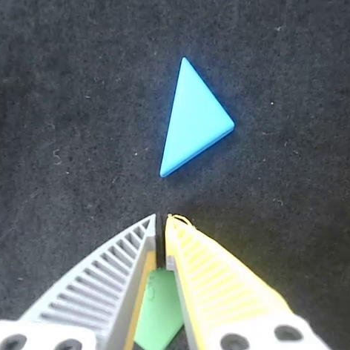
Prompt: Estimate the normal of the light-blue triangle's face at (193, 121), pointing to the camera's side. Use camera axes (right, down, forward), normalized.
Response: x=-0.10, y=-0.08, z=-0.99

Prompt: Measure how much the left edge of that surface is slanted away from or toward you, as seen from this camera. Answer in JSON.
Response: {"direction": "away", "degrees": 3}

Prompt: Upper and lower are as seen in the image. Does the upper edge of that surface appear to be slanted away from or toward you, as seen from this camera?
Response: away

